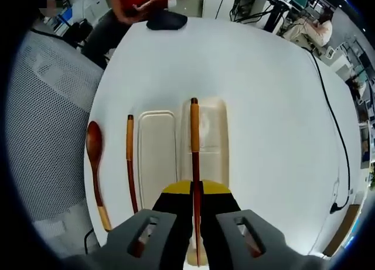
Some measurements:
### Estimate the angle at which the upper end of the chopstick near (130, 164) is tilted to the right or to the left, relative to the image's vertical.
3 degrees left

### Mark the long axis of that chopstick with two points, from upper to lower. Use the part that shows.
(130, 114) and (136, 212)

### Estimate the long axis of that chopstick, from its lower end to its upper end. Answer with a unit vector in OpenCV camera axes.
(-0.05, -0.99, 0.15)

